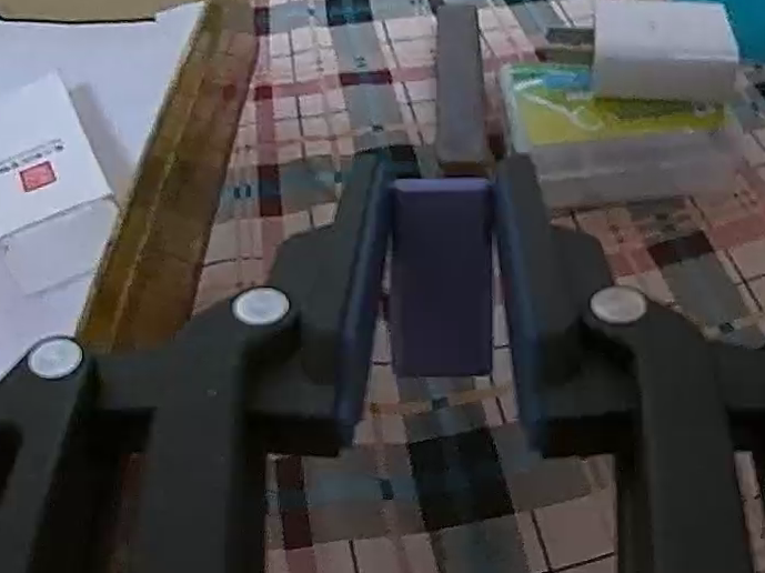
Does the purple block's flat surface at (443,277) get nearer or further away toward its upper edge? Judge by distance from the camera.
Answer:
nearer
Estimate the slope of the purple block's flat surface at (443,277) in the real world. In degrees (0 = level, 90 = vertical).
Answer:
67°
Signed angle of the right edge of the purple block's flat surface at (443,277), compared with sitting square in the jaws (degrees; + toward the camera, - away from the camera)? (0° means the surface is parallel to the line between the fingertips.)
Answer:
7
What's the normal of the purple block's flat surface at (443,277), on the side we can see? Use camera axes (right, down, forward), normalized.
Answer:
x=-0.19, y=0.53, z=-0.83
